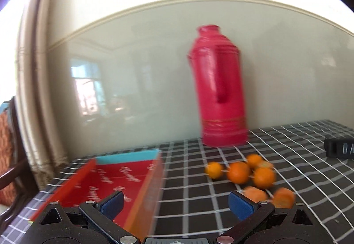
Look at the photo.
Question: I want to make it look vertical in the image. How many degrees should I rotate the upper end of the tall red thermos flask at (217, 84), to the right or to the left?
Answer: Turn it right by 9°

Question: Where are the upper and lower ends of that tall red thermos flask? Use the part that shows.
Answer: (206, 25) and (224, 146)

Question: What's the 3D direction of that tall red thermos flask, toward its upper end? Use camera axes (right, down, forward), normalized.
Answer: (-0.18, -0.96, -0.23)

